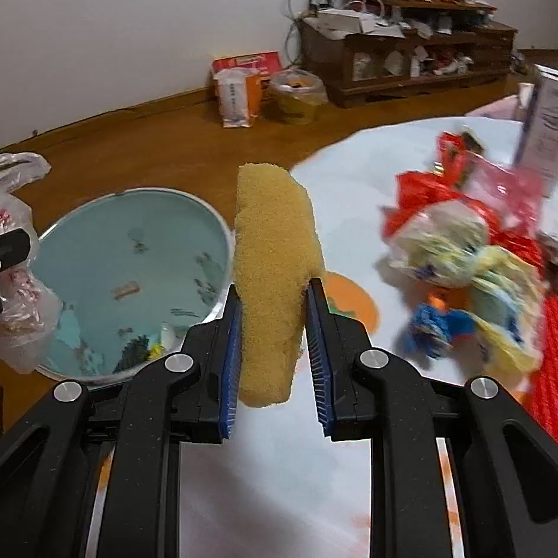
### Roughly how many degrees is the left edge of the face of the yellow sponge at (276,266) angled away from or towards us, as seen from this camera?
Towards by 4°

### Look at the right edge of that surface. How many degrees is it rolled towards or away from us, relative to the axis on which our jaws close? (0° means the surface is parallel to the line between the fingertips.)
Away by 2°

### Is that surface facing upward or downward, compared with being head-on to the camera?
Up

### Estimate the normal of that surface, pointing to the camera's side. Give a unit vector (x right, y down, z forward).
[0.07, -0.32, -0.95]

